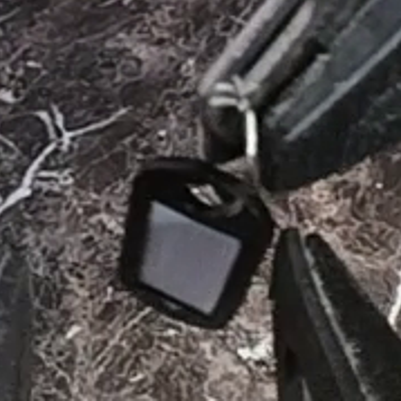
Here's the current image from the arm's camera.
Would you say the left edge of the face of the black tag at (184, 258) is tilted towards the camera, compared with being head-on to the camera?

no

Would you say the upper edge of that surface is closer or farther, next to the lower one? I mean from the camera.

closer

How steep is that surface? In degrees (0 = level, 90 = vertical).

72°

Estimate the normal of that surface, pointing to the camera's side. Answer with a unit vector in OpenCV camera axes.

x=-0.41, y=0.56, z=-0.72

